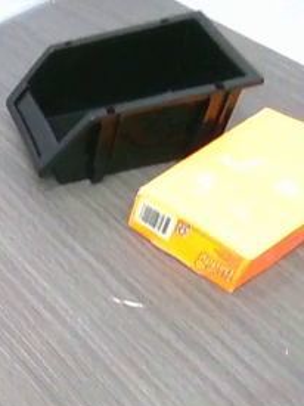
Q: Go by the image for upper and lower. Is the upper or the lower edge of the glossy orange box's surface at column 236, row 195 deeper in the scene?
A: the upper edge
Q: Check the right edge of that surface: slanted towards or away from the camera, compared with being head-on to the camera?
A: away from the camera
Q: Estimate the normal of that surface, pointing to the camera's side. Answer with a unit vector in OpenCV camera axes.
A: (0.19, -0.71, -0.67)
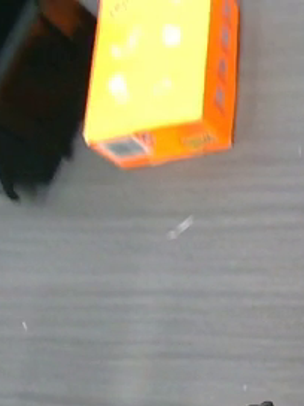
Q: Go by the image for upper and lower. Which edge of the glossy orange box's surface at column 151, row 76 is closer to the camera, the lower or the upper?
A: the lower edge
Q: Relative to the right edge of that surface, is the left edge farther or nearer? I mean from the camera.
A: farther
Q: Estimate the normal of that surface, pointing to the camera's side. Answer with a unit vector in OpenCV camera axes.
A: (-0.61, -0.40, -0.68)
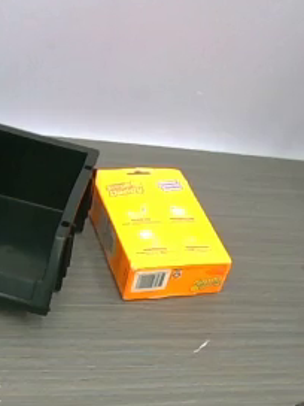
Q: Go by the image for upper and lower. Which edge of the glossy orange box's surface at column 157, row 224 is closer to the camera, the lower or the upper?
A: the lower edge
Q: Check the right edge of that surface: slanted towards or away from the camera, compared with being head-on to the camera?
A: away from the camera
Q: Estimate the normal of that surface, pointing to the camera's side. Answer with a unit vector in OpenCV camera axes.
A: (0.21, -0.79, -0.57)
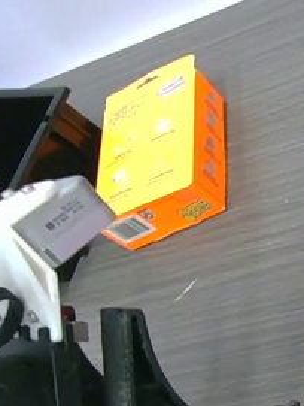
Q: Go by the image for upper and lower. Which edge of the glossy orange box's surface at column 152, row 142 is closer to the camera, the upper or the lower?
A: the lower edge
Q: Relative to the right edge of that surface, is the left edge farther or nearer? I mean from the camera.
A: farther
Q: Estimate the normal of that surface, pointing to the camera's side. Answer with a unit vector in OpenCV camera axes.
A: (-0.67, -0.50, -0.54)
